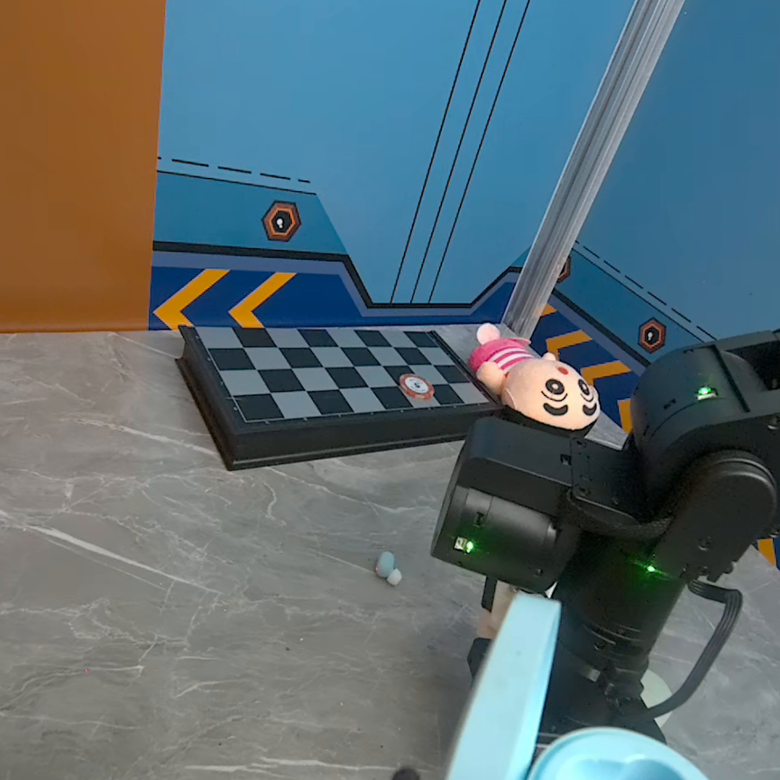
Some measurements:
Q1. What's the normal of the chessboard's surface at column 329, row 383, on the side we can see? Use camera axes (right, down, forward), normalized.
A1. x=0.29, y=-0.81, z=-0.51

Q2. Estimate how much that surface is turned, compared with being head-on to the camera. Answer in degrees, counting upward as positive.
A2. 57

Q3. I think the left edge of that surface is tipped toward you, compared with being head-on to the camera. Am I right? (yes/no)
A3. Yes.

